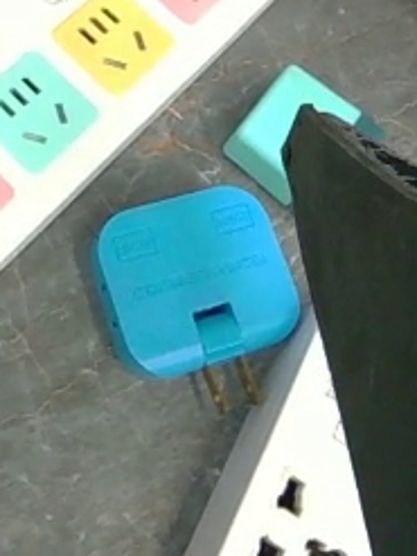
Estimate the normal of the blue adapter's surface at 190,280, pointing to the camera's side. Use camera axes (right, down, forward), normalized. x=0.32, y=-0.20, z=-0.93
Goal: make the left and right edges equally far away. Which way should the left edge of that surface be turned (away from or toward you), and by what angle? Turn it 18 degrees away from me
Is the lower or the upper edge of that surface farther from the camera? Upper
